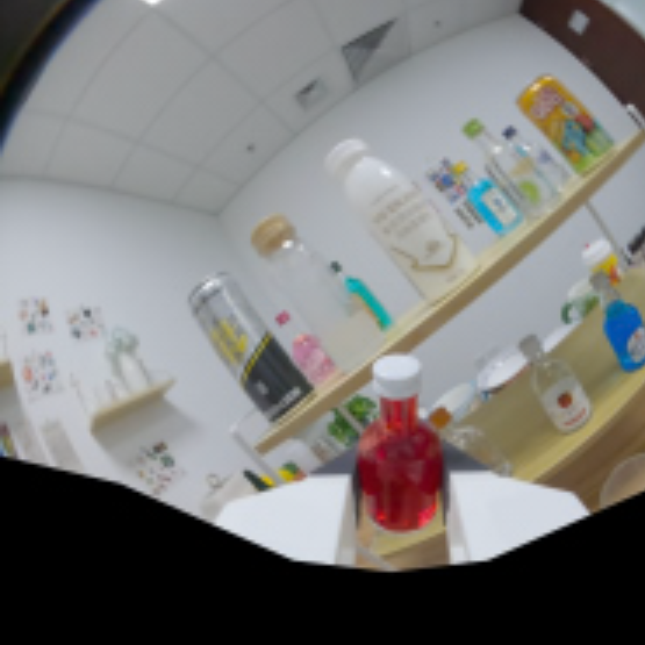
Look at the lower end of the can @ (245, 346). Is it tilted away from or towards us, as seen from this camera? towards
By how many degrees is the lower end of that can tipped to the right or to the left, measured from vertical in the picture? right by 36 deg
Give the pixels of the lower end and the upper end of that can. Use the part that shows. (293, 406) and (203, 283)
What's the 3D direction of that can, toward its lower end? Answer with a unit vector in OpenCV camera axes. x=0.63, y=0.77, z=-0.10
